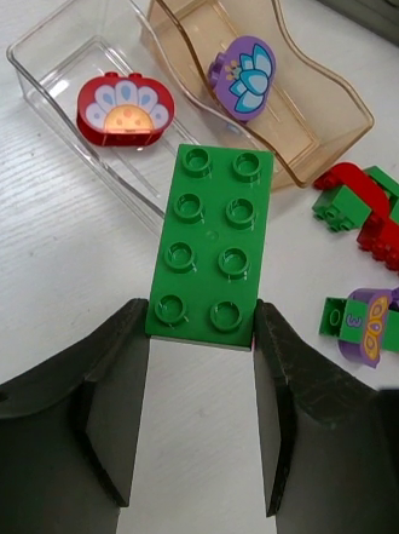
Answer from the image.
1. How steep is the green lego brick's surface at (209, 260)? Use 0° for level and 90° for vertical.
28 degrees.
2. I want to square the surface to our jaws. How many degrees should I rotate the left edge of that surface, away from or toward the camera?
Turn it toward the camera by 3 degrees.
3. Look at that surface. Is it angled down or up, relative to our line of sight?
Up.
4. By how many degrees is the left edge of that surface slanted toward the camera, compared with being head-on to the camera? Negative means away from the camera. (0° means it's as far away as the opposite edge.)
-5
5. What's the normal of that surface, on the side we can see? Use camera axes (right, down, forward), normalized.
[-0.09, -0.32, -0.94]
